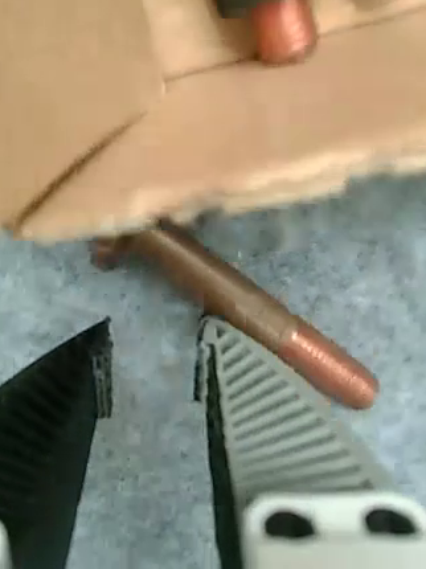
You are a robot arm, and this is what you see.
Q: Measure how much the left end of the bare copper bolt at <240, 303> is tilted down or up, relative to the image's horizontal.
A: up by 36°
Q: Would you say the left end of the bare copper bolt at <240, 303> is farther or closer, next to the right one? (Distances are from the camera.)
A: closer
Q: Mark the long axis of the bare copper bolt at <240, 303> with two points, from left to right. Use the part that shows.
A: <120, 215> and <373, 401>
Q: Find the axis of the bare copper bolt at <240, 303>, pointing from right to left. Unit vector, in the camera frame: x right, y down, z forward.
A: [-0.79, -0.58, -0.21]
